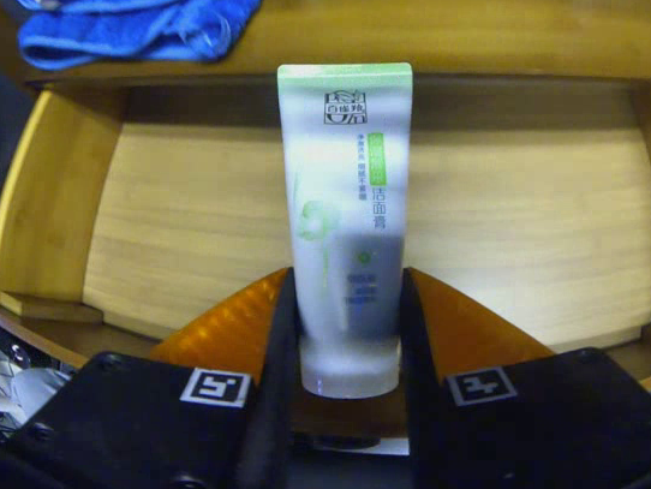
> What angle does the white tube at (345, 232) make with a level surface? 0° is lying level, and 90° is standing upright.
24°
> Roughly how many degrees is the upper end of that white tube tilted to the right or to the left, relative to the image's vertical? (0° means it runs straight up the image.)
1° left
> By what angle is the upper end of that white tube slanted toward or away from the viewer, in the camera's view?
23° toward
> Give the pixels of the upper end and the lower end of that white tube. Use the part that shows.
(344, 64) and (348, 398)
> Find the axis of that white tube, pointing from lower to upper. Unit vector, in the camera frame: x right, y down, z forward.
[-0.02, -0.94, -0.33]
